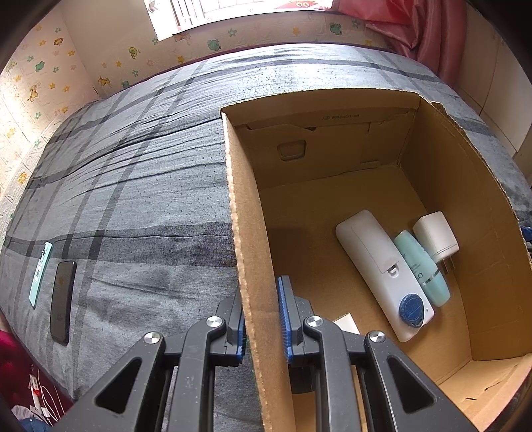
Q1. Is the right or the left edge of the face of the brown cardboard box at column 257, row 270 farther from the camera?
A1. The right edge.

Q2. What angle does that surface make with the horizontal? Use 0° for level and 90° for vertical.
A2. 77°.

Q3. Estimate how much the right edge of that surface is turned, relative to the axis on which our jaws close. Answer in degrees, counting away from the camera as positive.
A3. 66

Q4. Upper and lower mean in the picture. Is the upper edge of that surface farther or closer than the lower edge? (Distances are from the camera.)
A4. Farther.

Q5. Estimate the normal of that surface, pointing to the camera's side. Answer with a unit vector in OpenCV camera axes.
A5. x=0.92, y=-0.32, z=-0.20

